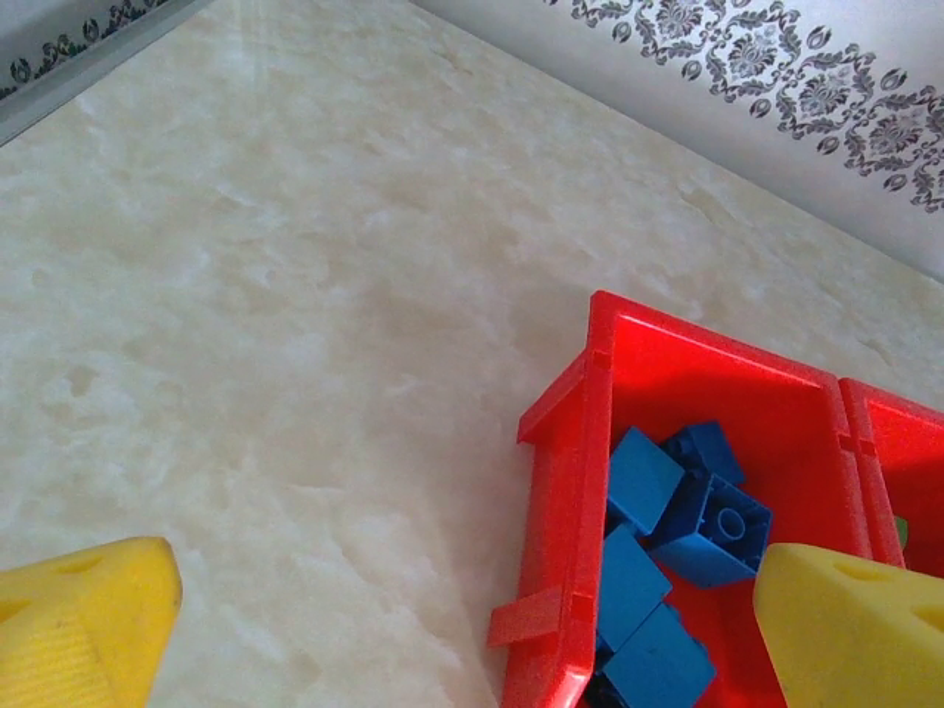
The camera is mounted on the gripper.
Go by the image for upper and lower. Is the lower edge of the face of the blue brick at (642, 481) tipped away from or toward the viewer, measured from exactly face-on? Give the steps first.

Normal (right, down, forward): [0.29, -0.50, -0.82]
Result: toward

